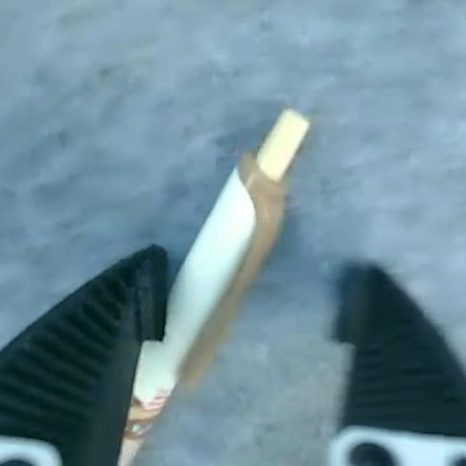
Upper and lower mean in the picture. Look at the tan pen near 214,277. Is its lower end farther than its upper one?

Yes

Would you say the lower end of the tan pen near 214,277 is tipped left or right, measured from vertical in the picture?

Left

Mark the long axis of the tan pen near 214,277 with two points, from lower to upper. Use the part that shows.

120,465 and 298,112

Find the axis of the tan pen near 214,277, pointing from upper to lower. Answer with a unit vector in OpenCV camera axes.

x=-0.41, y=0.82, z=0.40

